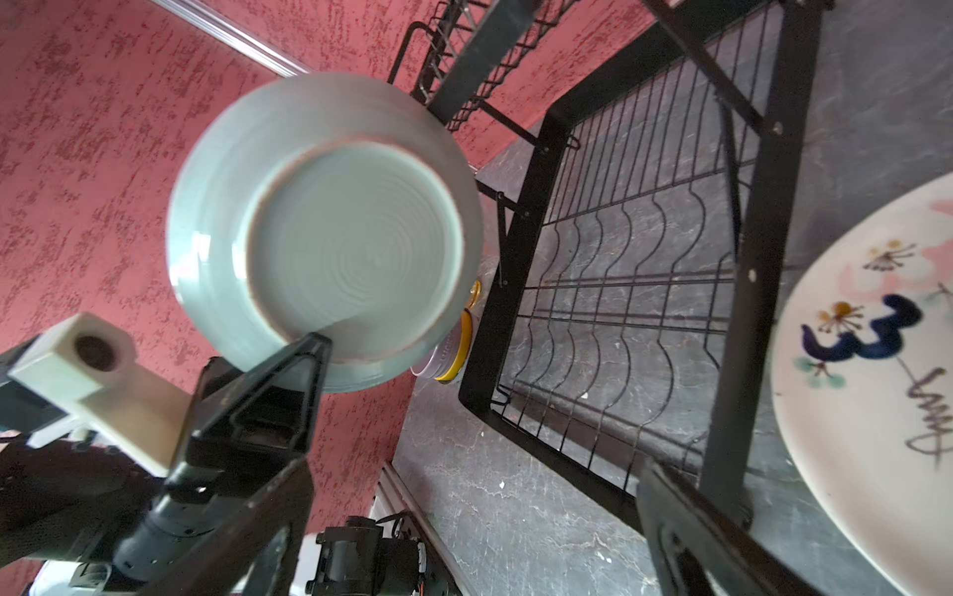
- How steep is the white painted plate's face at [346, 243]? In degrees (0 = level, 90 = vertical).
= 75°
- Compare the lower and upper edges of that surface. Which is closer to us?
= upper
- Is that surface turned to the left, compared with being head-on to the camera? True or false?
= false
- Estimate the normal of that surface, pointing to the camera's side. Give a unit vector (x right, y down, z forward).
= [0.56, 0.33, -0.76]
